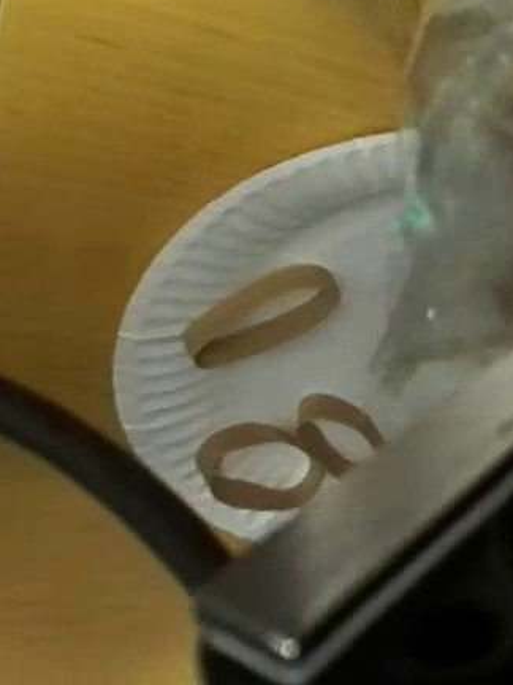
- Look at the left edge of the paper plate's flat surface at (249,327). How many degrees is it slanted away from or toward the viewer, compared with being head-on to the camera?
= 6° toward the viewer
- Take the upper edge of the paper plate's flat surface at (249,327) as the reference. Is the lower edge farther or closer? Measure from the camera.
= Farther
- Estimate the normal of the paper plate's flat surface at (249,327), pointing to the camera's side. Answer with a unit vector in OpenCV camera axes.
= (0.08, 0.70, -0.71)
